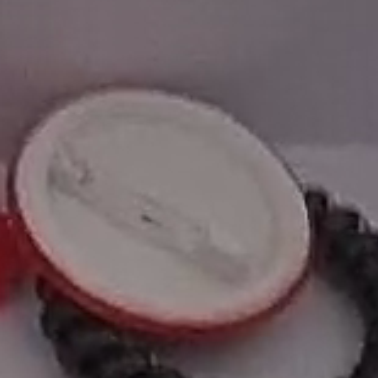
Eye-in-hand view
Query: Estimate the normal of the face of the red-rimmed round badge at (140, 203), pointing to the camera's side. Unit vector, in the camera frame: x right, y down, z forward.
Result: (0.27, -0.65, -0.71)
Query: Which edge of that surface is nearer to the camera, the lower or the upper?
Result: Lower
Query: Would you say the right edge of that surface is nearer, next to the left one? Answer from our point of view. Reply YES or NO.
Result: NO
